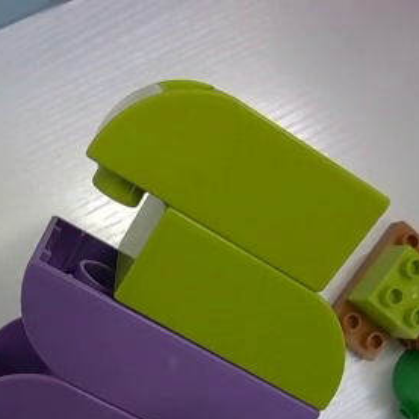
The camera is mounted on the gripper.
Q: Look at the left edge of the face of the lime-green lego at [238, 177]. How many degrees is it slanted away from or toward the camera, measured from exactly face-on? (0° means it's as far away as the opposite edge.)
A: Toward by 7°.
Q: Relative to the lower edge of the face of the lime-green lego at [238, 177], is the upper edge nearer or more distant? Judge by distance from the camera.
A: Nearer.
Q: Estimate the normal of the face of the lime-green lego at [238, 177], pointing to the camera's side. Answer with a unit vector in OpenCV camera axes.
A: (0.08, 0.23, -0.97)
